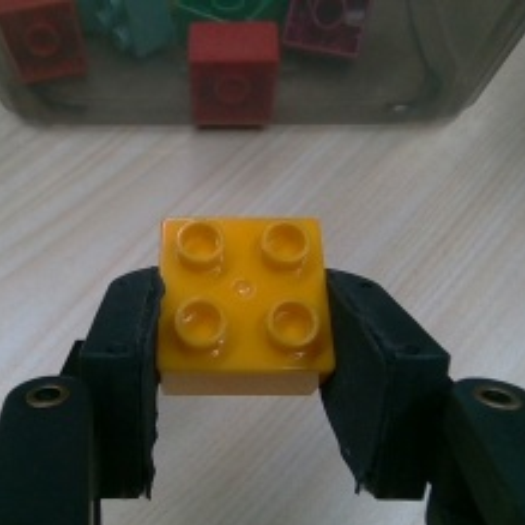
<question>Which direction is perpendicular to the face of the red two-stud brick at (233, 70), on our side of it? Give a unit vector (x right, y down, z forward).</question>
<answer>[0.02, 0.89, -0.46]</answer>
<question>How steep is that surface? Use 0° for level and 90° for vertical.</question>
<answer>86 deg</answer>
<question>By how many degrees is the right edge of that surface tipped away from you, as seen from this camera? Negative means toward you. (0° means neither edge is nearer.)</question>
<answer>0</answer>
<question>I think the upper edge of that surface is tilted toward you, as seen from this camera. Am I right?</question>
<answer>Yes</answer>
